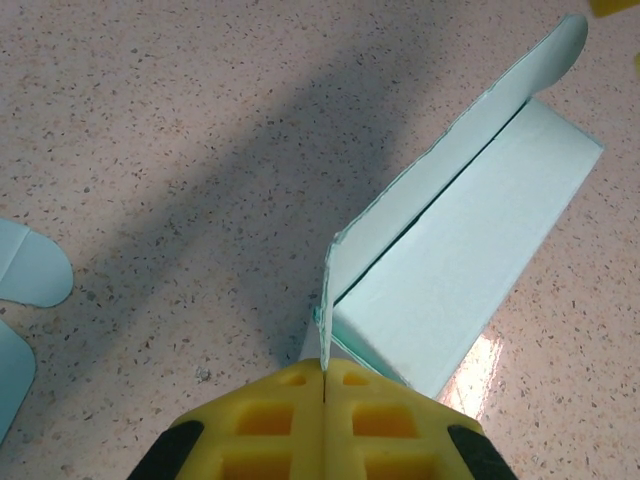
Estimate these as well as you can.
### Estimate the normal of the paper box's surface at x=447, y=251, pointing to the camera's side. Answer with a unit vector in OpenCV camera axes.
x=0.21, y=-0.39, z=-0.90

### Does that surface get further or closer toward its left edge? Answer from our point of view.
closer

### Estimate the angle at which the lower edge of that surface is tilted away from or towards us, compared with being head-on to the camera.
towards by 25 degrees

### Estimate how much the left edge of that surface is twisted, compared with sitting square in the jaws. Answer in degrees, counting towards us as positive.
13

